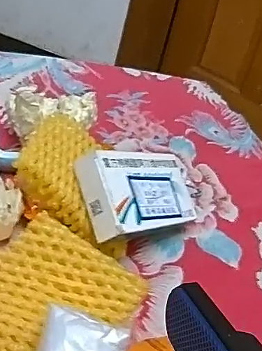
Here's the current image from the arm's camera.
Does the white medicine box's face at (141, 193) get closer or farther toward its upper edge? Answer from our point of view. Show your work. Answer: Normal (right, down, forward): (0.73, -0.41, -0.54)
Result: farther
